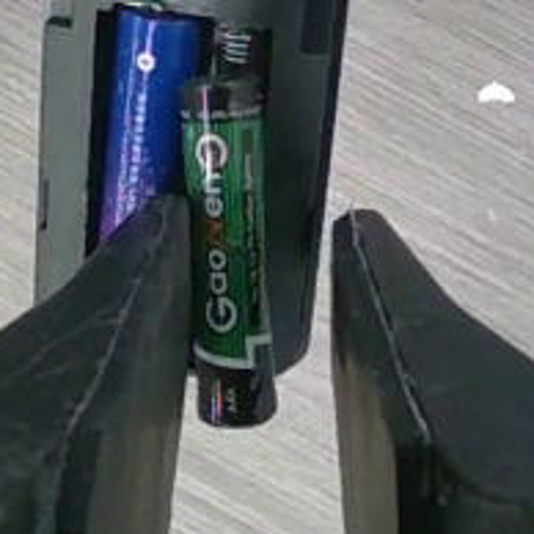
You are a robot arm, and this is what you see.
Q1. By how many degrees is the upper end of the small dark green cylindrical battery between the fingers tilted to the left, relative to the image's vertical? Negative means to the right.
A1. 1

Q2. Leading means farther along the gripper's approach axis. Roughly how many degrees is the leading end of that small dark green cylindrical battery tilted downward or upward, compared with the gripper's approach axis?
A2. upward by 49 deg

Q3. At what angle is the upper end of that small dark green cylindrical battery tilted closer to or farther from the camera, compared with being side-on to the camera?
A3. closer to the camera by 17 deg

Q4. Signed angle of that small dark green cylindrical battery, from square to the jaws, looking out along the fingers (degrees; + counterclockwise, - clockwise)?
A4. 2

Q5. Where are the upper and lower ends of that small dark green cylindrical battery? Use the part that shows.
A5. (224,77) and (233,426)

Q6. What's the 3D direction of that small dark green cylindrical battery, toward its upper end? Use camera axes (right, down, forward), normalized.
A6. [-0.02, -0.95, -0.31]

